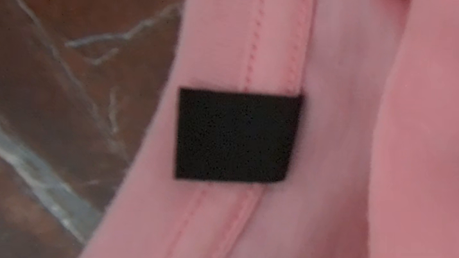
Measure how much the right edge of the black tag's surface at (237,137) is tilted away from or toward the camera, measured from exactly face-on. Toward the camera by 12 deg.
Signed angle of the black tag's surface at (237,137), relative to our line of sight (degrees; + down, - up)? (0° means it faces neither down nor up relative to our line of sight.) 7
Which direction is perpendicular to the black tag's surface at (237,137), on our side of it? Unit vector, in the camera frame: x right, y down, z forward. x=-0.23, y=0.10, z=-0.97
